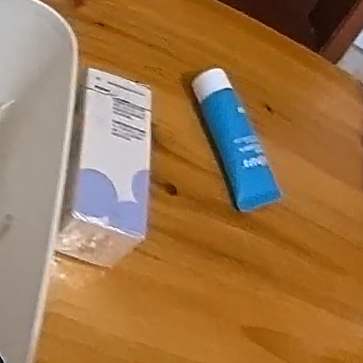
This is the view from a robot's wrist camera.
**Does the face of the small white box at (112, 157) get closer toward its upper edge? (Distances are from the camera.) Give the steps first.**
Normal (right, down, forward): [0.50, -0.48, -0.72]
Result: no

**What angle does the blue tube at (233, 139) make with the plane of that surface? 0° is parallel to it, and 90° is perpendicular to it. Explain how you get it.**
Ends: lower (258, 208); upper (204, 70)
Axis, upper to lower (right, down, forward): [0.35, 0.92, -0.18]
Other normal: [0.50, -0.48, -0.72]
Result: 8 deg

